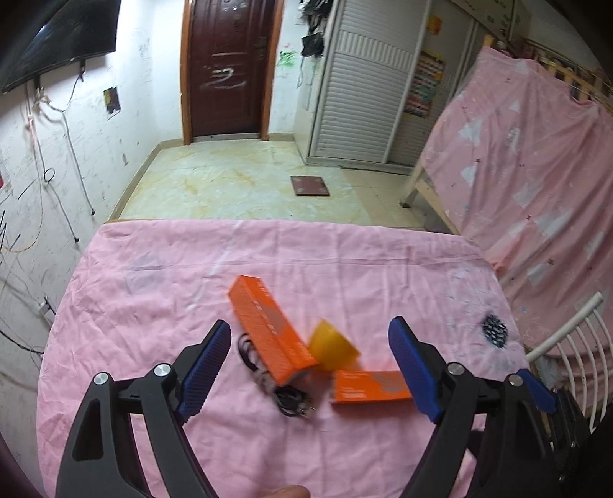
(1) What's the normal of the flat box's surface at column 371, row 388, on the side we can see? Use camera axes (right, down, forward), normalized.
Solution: (0.17, -0.66, -0.73)
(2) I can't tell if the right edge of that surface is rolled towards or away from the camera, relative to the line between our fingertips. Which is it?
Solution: away from the camera
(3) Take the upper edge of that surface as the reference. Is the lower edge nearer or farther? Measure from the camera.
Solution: nearer
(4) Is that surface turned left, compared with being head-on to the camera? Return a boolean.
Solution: false
